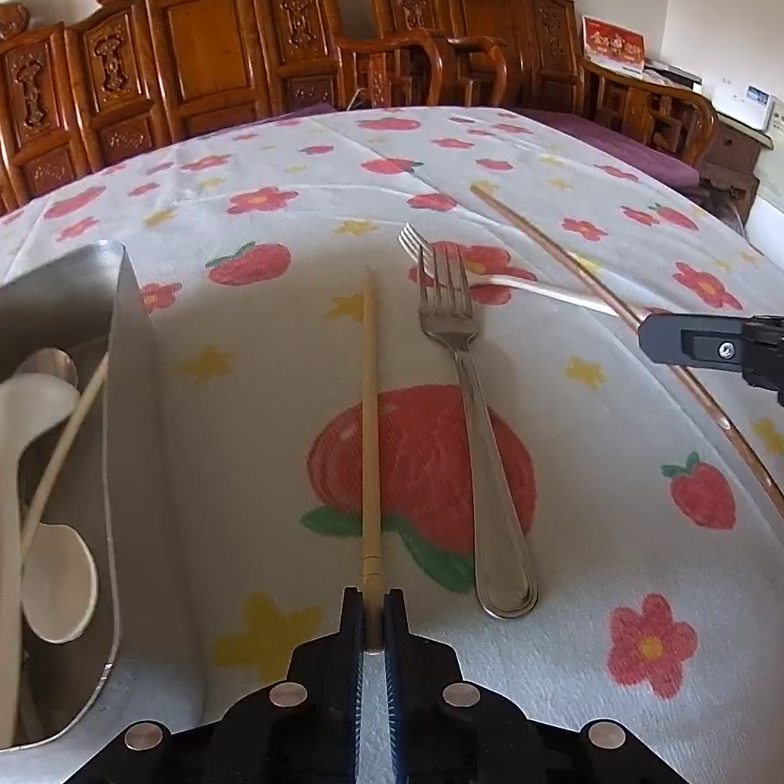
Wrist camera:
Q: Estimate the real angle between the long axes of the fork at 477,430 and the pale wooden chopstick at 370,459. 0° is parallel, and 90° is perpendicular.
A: 2 deg.
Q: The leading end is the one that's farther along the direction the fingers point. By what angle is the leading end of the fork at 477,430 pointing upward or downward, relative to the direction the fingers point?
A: 42 deg up.
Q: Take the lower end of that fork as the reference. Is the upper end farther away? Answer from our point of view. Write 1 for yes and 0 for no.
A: 1
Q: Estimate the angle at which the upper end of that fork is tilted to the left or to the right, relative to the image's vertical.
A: 13 deg left.
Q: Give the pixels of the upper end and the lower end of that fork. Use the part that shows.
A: 427,245 and 514,617
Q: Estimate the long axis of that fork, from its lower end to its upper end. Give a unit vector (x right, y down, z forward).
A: [-0.07, -0.71, 0.70]
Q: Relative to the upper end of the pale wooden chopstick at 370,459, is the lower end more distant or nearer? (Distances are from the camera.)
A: Nearer.
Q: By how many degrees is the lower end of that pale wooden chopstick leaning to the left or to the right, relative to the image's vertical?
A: 1 deg right.
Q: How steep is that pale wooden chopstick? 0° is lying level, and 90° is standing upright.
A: 1 deg.
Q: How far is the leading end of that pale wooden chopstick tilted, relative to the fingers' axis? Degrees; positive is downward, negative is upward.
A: -41
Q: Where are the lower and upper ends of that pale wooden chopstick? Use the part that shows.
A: 373,651 and 369,268
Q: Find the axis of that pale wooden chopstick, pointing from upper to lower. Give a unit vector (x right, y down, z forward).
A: [0.04, 0.70, -0.71]
